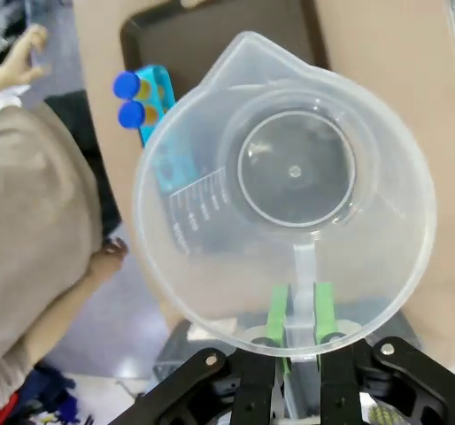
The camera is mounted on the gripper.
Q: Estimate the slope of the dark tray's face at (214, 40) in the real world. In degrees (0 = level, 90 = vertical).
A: 1 degree
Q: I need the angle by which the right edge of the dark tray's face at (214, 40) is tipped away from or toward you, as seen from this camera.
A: Toward me by 13 degrees
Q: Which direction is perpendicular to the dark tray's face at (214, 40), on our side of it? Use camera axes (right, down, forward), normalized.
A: [-0.18, 0.32, -0.93]
